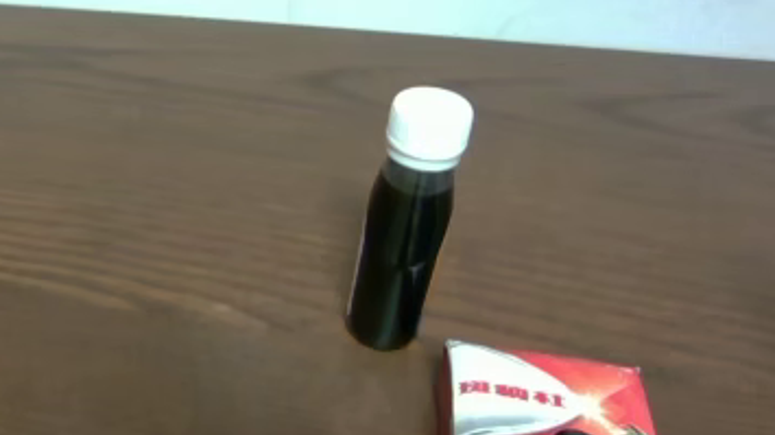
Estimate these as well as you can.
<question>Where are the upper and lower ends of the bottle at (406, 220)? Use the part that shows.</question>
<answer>(441, 89) and (372, 347)</answer>
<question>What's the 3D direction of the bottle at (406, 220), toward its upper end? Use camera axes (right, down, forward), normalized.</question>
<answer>x=0.19, y=-0.79, z=-0.58</answer>
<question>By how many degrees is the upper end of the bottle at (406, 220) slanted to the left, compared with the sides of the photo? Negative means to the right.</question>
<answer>-15</answer>
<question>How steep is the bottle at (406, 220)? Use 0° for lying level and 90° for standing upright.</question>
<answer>88°</answer>
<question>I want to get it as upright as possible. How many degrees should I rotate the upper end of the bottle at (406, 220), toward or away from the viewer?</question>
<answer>turn it toward the viewer by 1°</answer>
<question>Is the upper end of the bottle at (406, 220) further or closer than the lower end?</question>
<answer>closer</answer>
